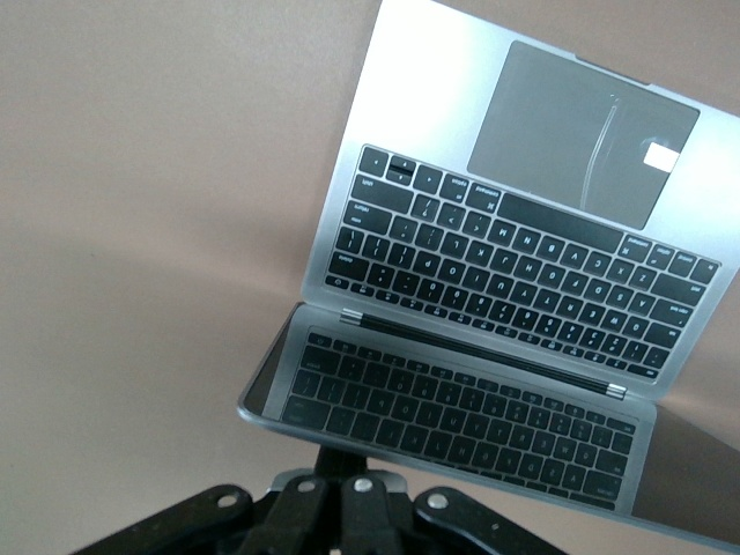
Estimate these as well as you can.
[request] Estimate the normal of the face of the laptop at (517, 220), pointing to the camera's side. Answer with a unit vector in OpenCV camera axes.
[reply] [0.02, 0.29, -0.96]
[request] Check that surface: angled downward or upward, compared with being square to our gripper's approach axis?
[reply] Down
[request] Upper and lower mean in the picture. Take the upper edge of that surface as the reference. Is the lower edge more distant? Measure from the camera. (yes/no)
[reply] Yes
